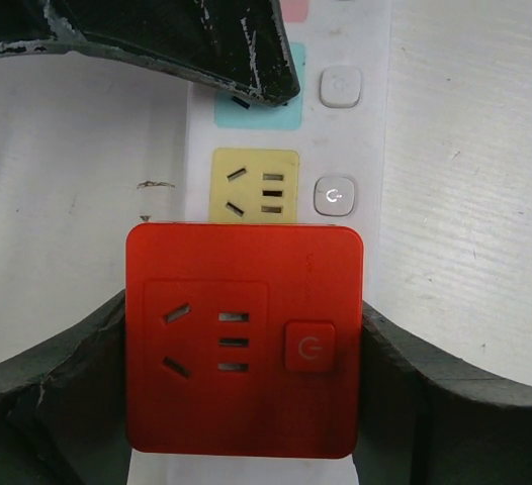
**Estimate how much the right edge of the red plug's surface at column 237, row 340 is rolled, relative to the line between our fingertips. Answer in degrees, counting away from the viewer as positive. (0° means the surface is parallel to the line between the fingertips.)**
-2

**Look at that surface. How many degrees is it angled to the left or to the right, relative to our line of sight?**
To the left by 4 degrees.

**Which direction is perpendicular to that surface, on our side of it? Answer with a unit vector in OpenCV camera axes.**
x=-0.01, y=0.00, z=-1.00

